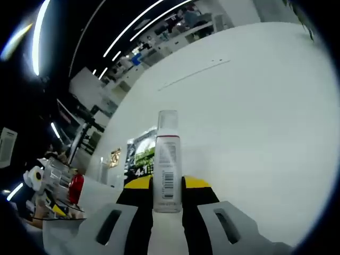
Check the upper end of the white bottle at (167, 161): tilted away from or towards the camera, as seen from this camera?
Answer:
Away
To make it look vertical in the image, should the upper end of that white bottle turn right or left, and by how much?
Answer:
0 degrees
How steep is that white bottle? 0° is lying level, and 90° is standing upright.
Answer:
6 degrees
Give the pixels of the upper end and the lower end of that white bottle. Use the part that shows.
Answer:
(167, 110) and (168, 212)
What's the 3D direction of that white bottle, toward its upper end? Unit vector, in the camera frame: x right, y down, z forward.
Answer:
(-0.01, -0.80, 0.59)
